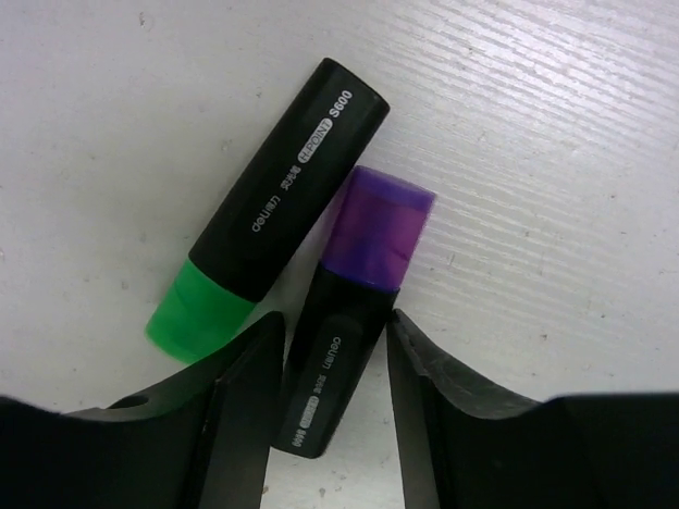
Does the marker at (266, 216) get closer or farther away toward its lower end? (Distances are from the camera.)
farther away

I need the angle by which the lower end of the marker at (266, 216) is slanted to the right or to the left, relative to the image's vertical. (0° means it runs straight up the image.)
to the left by 33 degrees

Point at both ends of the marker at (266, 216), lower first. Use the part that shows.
(175, 357) and (357, 77)

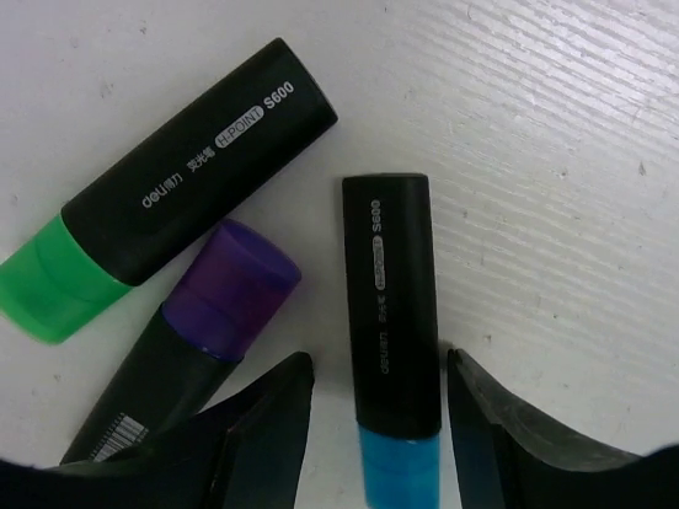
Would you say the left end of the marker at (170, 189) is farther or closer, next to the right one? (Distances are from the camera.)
farther

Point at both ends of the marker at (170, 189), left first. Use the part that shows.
(13, 321) and (310, 74)

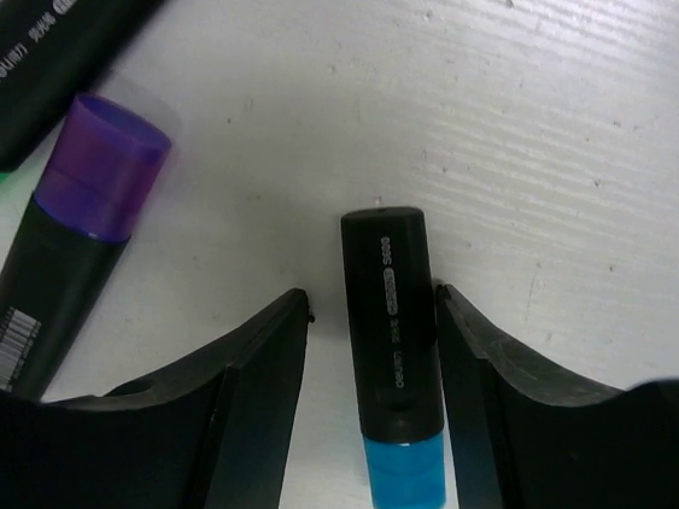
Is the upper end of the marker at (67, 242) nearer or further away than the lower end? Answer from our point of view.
nearer

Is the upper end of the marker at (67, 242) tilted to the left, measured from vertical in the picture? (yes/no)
no

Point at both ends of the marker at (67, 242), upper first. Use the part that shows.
(120, 105) and (8, 396)

